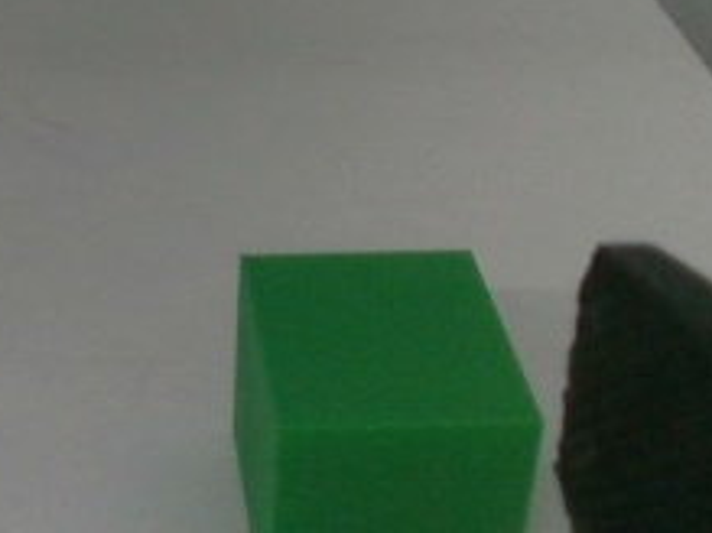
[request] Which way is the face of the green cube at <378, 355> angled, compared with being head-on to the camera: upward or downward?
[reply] Up.
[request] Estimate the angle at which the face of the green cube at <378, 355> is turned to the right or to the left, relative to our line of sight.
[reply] 8° right.
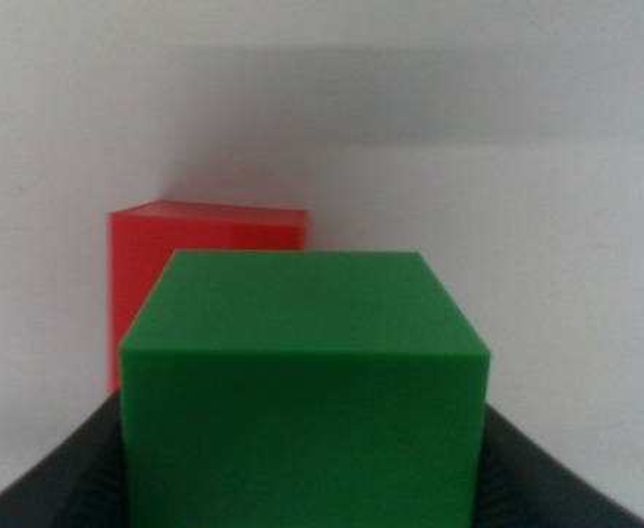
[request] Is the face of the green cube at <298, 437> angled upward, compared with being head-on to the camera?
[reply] No.
